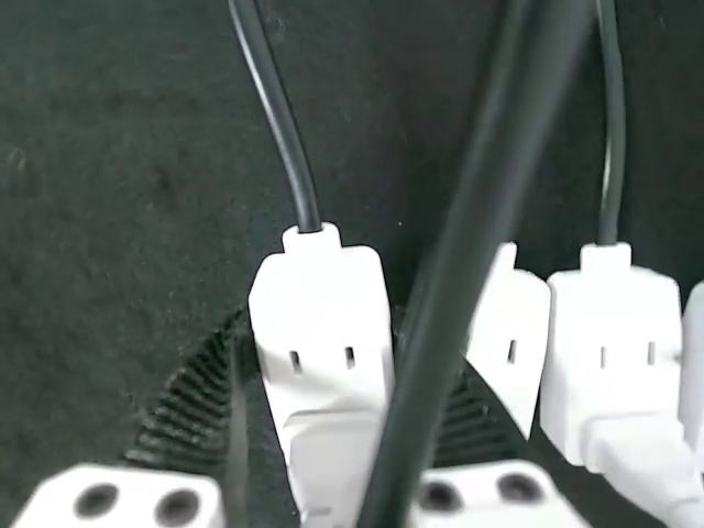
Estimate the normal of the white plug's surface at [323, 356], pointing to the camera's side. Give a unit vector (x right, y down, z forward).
(-0.06, 0.13, -0.99)
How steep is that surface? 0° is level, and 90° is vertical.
4°
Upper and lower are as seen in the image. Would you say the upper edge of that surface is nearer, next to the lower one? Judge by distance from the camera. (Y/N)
Y
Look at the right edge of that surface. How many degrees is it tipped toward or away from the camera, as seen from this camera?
Toward the camera by 7°
